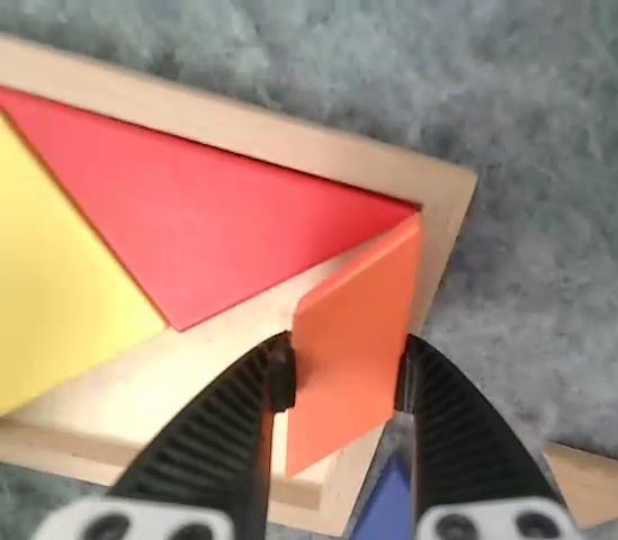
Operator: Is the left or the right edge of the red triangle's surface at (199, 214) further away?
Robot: Left.
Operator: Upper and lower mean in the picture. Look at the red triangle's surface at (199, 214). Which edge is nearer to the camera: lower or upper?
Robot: Upper.
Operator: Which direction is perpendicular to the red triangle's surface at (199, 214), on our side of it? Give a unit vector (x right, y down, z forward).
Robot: x=-0.14, y=0.42, z=-0.90
